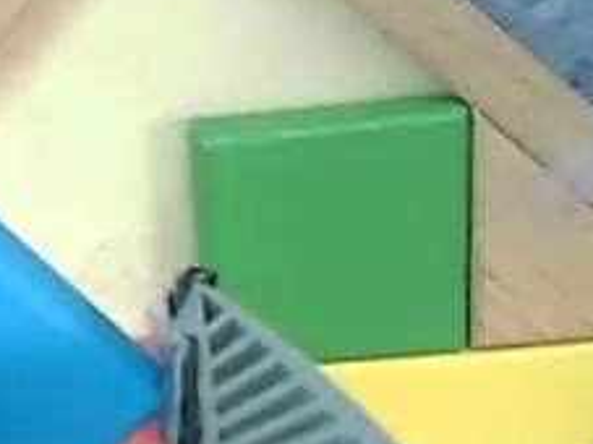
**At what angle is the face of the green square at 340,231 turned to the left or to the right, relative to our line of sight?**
14° to the right

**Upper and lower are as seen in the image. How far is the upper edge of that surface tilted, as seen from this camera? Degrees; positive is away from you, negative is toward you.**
-23

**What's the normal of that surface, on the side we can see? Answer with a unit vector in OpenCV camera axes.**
[0.19, 0.38, -0.91]

